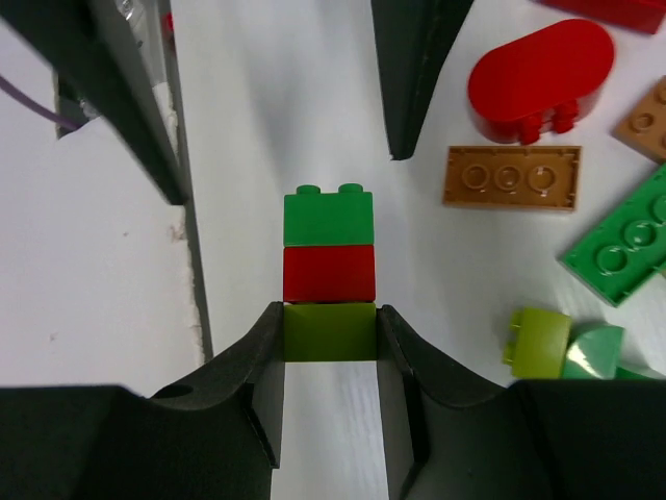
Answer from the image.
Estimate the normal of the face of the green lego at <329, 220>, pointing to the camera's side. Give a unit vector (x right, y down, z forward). [-0.09, -0.18, -0.98]
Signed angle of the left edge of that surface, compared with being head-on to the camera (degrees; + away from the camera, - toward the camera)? 6
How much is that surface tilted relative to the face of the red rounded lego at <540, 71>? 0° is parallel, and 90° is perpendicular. 19°
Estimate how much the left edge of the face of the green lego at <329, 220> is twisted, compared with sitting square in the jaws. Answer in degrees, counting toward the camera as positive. -4
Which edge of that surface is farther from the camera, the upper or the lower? Upper
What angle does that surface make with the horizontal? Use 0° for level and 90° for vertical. 18°
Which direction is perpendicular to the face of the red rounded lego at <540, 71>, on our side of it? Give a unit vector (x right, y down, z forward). [-0.40, -0.10, -0.91]
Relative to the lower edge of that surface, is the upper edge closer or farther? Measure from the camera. Farther
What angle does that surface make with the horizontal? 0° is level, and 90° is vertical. 1°
